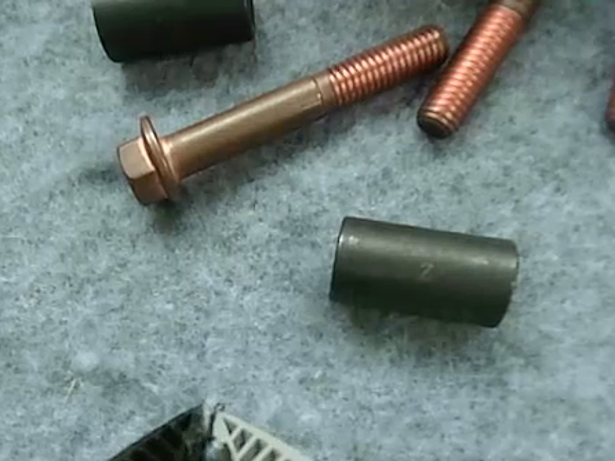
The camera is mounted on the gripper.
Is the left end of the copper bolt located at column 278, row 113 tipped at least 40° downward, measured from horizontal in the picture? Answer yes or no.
no
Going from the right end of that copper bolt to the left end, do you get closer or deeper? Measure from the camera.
closer
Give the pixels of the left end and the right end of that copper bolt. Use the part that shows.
column 126, row 177 and column 446, row 41
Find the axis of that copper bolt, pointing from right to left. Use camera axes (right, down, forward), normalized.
(-0.91, 0.38, -0.18)
